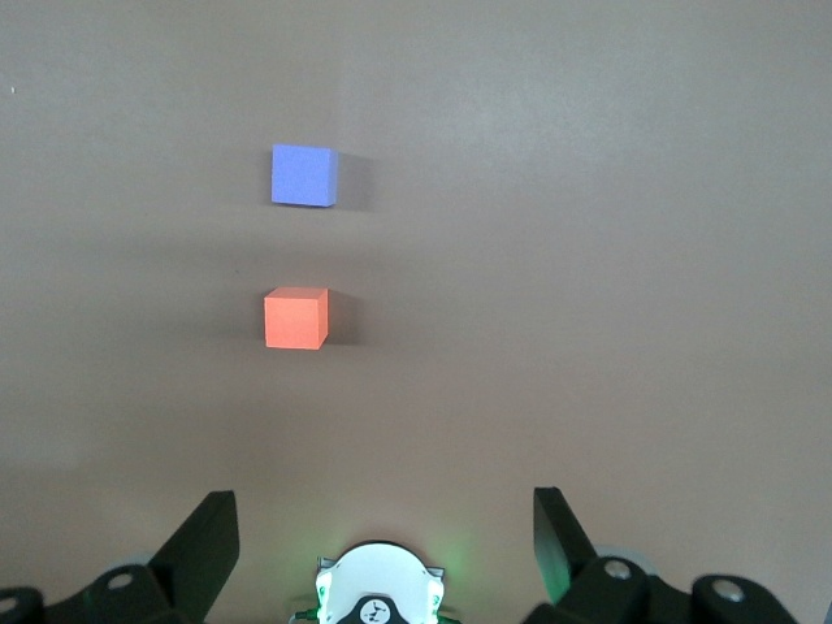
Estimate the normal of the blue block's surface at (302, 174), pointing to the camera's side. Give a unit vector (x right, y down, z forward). (-0.01, 0.28, -0.96)
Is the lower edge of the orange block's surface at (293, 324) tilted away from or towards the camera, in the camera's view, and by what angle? 16 degrees away
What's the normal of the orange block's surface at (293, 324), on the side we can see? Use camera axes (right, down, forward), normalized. (-0.02, 0.25, -0.97)
